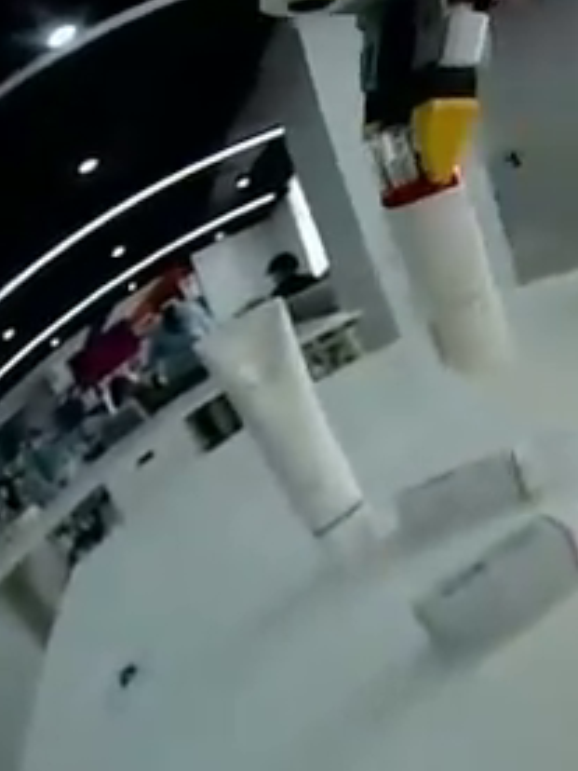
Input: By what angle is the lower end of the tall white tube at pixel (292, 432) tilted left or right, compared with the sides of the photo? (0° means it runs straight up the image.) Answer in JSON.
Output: {"direction": "right", "degrees": 26}
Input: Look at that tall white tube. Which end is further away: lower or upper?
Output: lower
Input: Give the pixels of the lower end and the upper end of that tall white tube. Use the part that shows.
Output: (355, 552) and (237, 311)
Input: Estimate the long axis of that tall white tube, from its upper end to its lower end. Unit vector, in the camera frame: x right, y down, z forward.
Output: (0.46, 0.88, 0.11)
